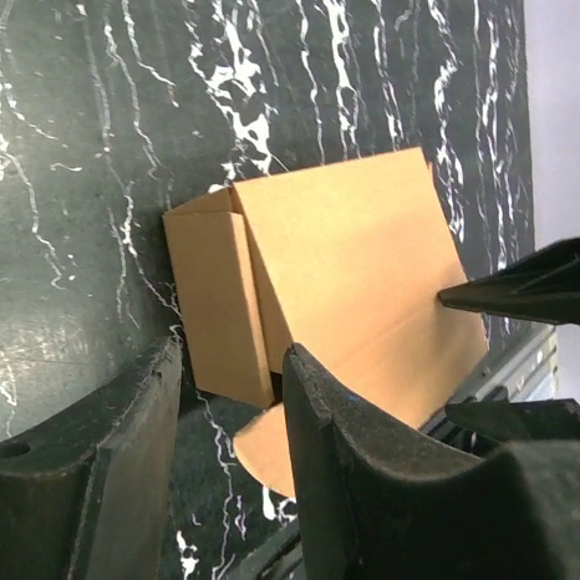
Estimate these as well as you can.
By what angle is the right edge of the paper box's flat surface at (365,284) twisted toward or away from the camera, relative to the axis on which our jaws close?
away by 40°
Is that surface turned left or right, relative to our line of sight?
right
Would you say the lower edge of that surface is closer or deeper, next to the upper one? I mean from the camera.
closer
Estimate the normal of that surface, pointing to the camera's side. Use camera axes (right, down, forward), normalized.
x=0.72, y=-0.20, z=-0.67
